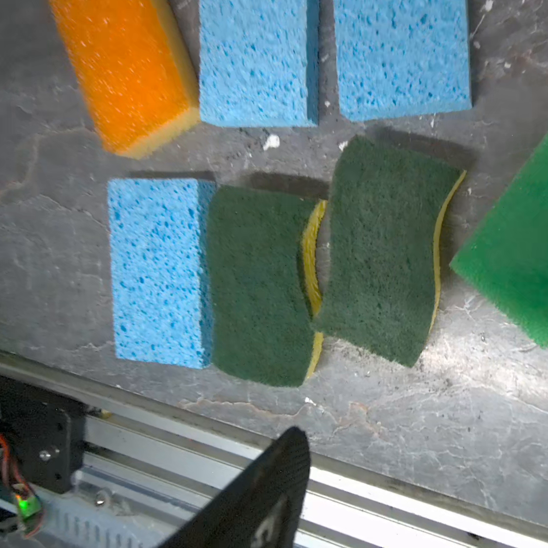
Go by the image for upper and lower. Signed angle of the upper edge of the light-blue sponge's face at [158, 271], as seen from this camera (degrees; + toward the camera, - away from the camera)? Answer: 10
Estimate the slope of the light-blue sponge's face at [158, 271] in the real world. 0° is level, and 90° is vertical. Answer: 0°
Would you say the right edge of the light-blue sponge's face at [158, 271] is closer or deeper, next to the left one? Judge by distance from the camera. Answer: closer
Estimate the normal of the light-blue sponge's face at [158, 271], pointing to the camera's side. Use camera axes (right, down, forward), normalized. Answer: x=-0.62, y=0.12, z=-0.77
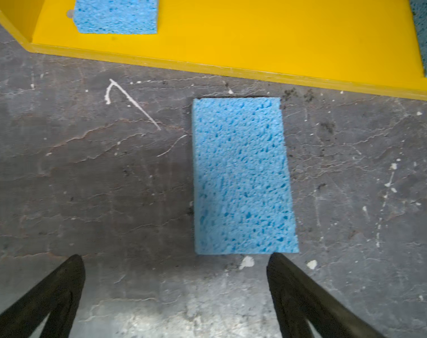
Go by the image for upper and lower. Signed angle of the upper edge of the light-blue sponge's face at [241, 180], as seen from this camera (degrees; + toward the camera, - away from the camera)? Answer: -8
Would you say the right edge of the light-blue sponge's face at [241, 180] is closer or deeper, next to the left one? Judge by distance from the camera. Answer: deeper
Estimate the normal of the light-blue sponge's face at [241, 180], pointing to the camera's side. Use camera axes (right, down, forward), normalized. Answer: x=0.17, y=-0.18, z=-0.97
